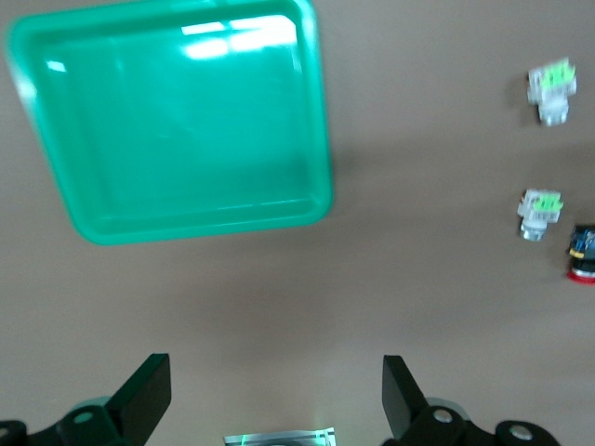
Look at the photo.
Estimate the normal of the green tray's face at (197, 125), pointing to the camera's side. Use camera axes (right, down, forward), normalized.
[-0.02, 0.36, -0.93]
